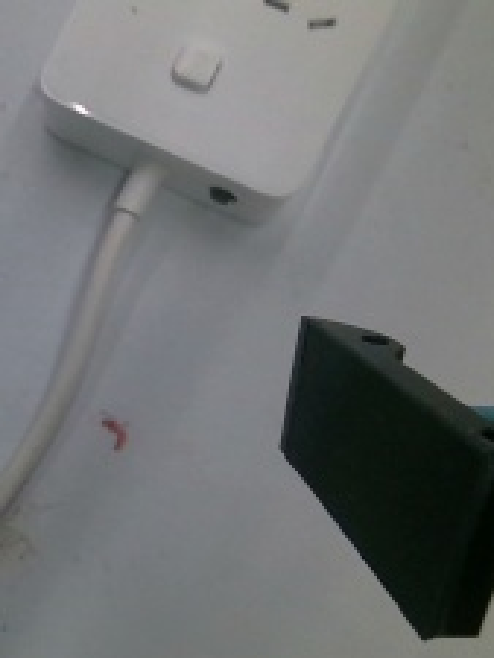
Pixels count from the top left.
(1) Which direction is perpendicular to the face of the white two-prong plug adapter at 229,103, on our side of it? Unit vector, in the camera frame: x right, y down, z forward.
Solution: x=0.22, y=-0.10, z=-0.97
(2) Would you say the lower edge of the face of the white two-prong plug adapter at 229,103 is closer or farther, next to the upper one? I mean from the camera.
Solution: Closer.
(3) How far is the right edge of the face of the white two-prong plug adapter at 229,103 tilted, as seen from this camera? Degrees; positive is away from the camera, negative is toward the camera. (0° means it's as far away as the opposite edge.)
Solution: 11
